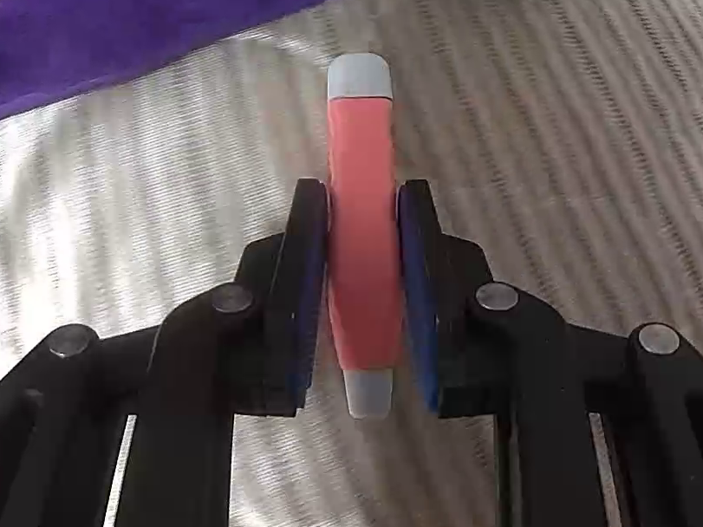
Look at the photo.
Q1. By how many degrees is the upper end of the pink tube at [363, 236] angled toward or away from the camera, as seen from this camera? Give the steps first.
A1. Ends: upper [358, 53]; lower [369, 417]
Axis, lower to upper (right, down, forward): x=-0.02, y=-1.00, z=0.07
Result: away by 8°

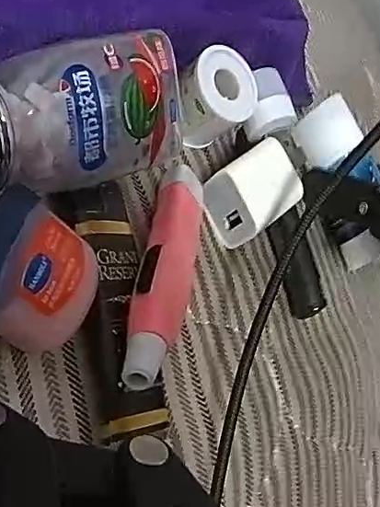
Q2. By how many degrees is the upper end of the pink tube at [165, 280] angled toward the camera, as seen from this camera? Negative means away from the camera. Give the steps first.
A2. Ends: upper [185, 166]; lower [134, 391]
Axis, lower to upper (right, down, forward): x=0.10, y=-0.67, z=0.74
Result: -47

